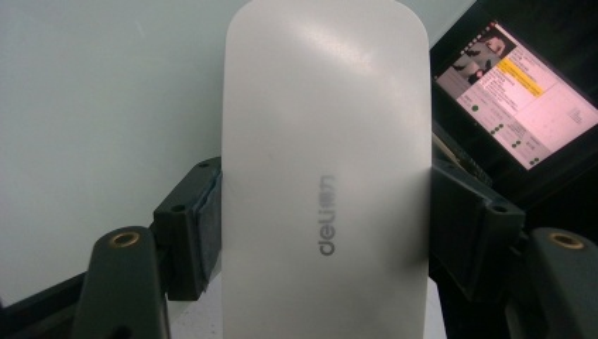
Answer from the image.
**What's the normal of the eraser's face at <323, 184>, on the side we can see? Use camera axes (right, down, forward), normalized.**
x=0.01, y=-0.03, z=-1.00

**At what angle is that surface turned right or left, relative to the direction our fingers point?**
0 degrees

